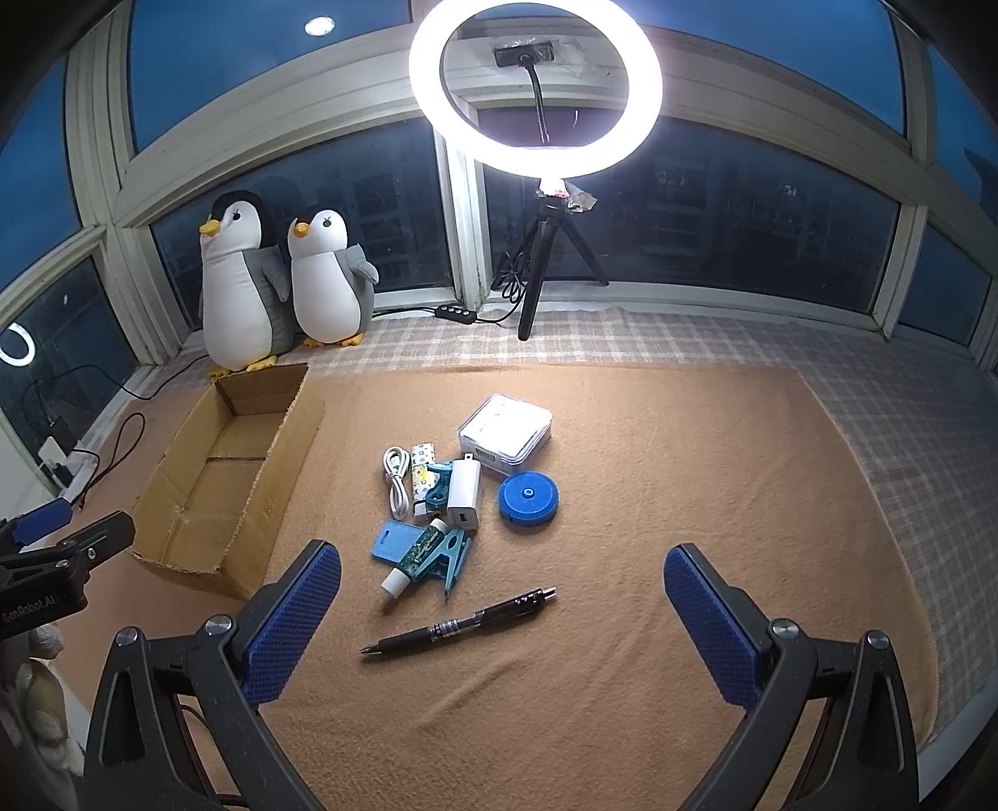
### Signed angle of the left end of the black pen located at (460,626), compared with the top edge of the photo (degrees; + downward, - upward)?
17

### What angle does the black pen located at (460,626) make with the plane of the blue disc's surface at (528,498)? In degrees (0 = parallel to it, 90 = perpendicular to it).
1 degree

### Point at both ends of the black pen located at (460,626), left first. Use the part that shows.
(360,652) and (557,591)

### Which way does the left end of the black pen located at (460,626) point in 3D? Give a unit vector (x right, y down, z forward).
(-0.94, 0.27, -0.21)

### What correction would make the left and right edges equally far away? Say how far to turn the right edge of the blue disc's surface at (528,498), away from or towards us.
turn it 1 degree away from us

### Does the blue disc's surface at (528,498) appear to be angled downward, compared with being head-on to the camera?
nope

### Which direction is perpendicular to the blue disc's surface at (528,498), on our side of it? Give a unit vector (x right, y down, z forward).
(-0.08, -0.74, -0.67)

